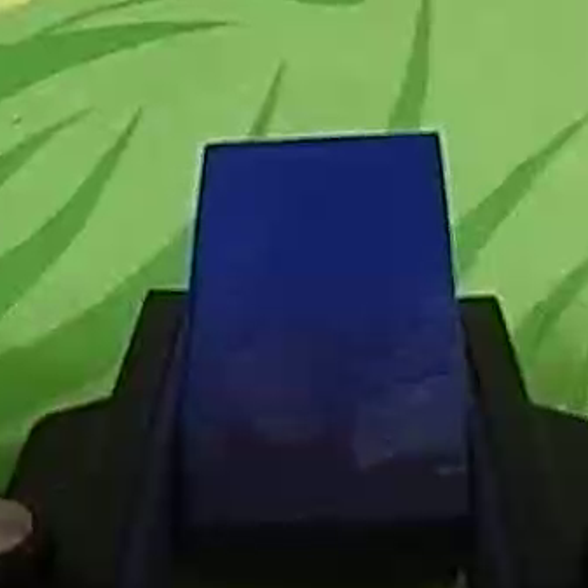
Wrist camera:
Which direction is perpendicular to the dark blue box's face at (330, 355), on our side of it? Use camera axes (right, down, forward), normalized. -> [-0.08, -0.52, -0.85]
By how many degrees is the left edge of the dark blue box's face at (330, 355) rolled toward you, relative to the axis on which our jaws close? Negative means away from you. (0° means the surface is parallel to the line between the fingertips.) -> -4
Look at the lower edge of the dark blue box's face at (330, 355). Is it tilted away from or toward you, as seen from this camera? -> toward me
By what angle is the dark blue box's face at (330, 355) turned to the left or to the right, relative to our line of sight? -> 3 deg to the left
